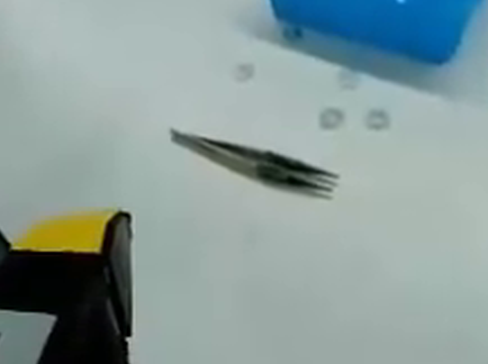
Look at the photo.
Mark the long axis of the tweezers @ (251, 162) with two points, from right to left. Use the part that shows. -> (334, 186) and (170, 135)
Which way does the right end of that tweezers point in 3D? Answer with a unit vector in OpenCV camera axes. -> x=0.85, y=0.27, z=-0.45
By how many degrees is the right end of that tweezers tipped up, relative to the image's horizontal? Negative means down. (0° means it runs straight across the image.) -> -17
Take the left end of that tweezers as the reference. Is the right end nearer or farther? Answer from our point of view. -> nearer
